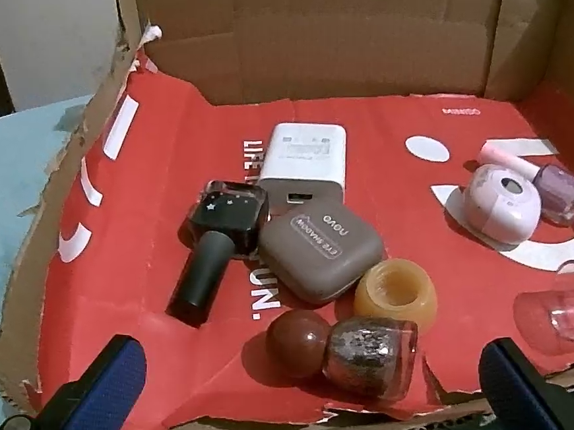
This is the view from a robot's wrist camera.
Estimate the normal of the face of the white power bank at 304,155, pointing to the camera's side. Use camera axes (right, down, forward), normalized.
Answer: (-0.04, -0.74, -0.67)
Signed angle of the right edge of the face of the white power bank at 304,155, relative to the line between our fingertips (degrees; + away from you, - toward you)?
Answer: -1
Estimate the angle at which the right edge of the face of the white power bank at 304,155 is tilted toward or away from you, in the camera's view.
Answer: toward by 1 degree
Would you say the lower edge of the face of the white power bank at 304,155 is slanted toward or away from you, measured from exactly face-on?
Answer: toward
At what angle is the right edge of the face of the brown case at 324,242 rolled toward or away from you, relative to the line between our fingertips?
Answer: away by 2 degrees
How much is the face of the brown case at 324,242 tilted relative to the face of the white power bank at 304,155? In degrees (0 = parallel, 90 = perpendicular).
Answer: 3 degrees
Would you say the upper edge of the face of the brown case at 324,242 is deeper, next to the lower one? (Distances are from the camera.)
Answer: yep
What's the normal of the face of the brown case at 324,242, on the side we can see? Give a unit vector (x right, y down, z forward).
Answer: (0.00, -0.71, -0.70)
